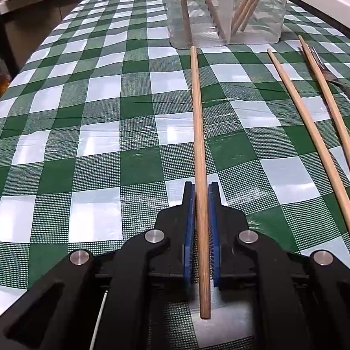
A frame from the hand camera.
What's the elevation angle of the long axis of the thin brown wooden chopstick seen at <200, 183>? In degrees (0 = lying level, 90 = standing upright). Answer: 0°.
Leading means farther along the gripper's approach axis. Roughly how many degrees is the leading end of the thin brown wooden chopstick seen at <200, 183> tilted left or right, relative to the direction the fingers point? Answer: Left by 2°.
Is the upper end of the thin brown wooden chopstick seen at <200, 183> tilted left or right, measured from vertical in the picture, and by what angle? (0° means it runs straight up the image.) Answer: Left by 3°.
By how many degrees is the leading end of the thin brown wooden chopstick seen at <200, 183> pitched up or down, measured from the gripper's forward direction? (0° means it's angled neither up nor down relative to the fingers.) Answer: Up by 29°.
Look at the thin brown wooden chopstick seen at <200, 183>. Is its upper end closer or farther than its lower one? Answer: Farther.
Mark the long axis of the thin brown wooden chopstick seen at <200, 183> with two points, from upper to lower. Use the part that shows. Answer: <194, 46> and <207, 318>
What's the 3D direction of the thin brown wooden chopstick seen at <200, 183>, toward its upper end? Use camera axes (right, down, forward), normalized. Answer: [0.03, -0.82, 0.58]
